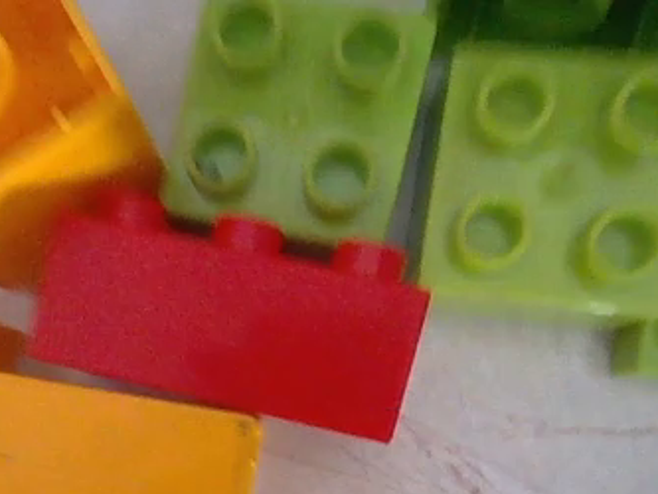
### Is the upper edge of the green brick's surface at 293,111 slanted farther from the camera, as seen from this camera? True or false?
true

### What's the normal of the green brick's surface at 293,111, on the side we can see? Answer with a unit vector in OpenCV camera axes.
[0.07, -0.15, -0.99]

